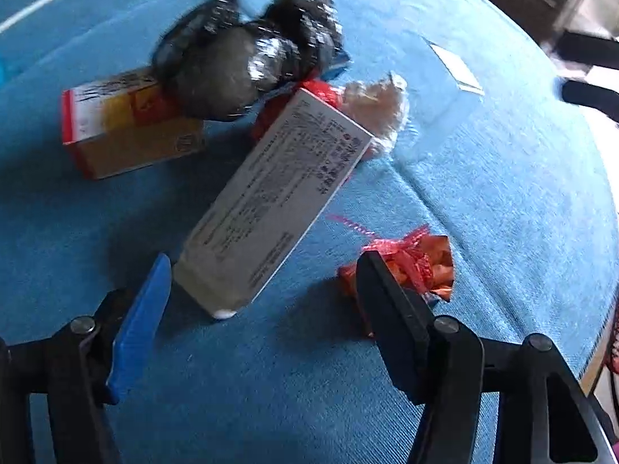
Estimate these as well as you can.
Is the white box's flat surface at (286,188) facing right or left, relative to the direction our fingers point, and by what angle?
left by 9°
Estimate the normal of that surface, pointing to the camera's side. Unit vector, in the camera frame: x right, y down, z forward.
(0.02, -0.07, -1.00)
